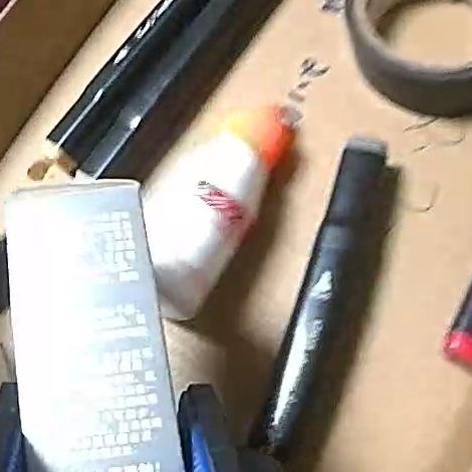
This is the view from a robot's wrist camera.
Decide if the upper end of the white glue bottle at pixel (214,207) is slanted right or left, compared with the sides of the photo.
right
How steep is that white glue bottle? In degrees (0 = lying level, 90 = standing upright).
7 degrees
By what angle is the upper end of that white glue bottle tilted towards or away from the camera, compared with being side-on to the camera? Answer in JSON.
{"direction": "away", "degrees": 26}
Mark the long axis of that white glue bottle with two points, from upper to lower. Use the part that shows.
(266,98) and (161,315)
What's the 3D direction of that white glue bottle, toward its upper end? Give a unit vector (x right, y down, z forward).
x=0.39, y=-0.83, z=0.40
